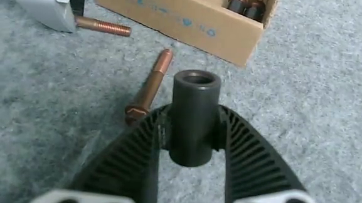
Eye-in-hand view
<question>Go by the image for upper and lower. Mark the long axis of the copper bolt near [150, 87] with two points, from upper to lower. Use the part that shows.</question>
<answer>[170, 50] and [129, 126]</answer>
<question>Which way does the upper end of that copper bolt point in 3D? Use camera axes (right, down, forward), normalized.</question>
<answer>[0.29, -0.74, 0.61]</answer>
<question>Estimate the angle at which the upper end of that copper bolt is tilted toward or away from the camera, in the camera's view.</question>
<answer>39 degrees away</answer>
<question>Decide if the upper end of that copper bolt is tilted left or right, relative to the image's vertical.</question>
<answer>Right</answer>
